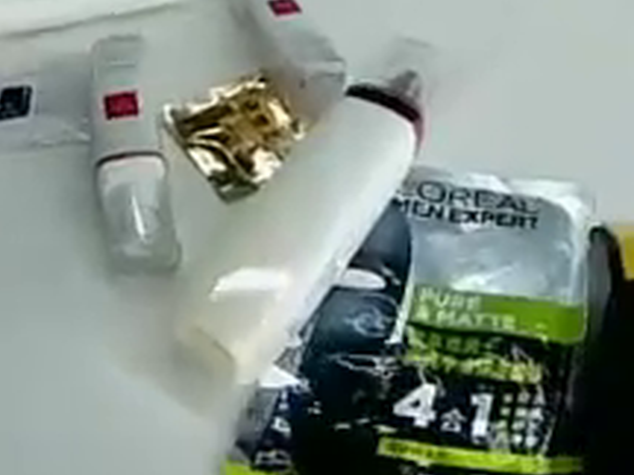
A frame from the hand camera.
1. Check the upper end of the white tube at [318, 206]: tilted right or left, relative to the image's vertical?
Right
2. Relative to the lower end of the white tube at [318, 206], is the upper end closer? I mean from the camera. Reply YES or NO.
NO
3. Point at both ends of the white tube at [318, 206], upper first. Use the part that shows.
[425, 49] and [201, 355]
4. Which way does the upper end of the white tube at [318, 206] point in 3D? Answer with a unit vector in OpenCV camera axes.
[0.51, -0.74, 0.44]
